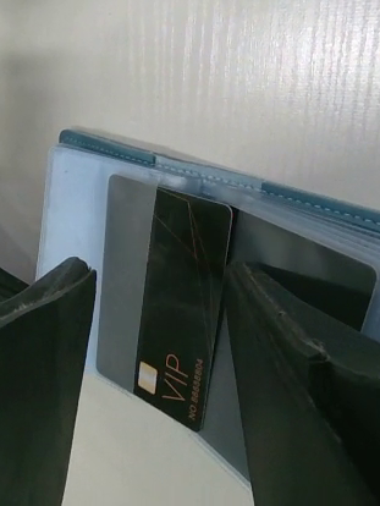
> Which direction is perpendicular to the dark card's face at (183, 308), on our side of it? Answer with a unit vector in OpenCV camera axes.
[-0.59, 0.22, -0.77]
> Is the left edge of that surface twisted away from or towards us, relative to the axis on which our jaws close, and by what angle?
39° away
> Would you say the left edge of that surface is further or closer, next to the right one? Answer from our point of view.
further
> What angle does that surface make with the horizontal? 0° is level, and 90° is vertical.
1°
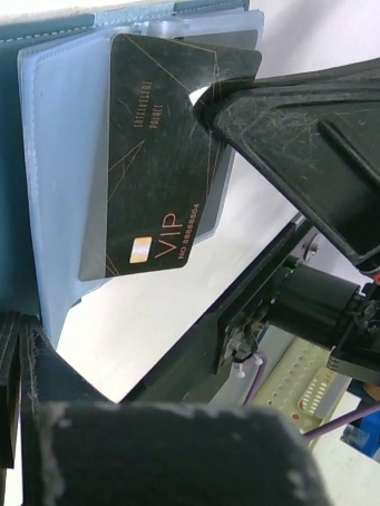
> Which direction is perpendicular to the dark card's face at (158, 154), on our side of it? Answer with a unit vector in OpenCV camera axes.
[0.73, 0.41, -0.54]
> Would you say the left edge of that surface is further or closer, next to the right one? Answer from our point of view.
closer
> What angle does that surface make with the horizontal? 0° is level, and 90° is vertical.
12°
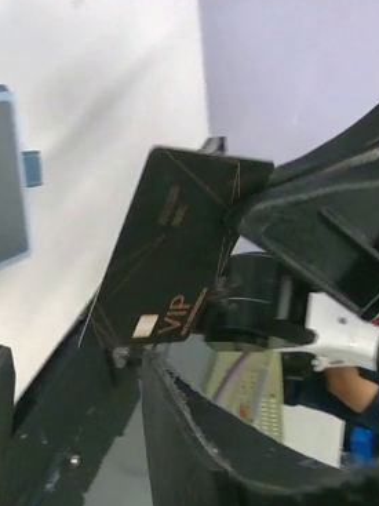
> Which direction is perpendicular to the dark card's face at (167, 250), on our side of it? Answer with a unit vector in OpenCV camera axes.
[0.51, 0.53, -0.68]
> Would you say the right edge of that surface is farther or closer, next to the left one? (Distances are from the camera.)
farther
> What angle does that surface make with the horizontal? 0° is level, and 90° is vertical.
44°
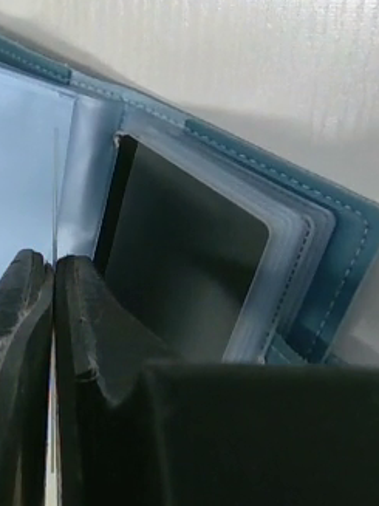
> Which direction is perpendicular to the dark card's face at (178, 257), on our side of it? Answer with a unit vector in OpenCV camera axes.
[-0.65, 0.24, -0.72]
